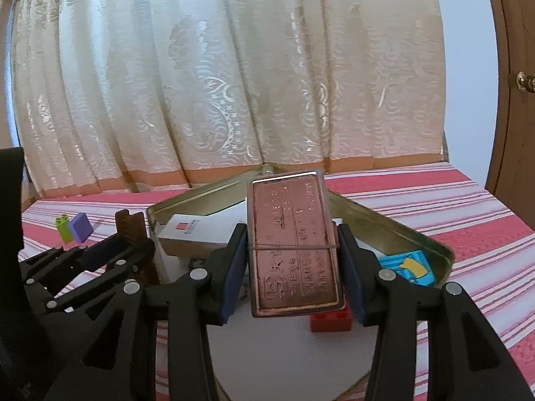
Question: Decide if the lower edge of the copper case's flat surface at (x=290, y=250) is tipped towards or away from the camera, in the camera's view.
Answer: Towards.

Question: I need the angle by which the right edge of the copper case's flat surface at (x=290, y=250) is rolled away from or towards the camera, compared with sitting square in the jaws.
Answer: 6 degrees towards.

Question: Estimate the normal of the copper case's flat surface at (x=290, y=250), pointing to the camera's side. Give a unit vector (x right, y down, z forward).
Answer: [-0.18, -0.48, -0.86]

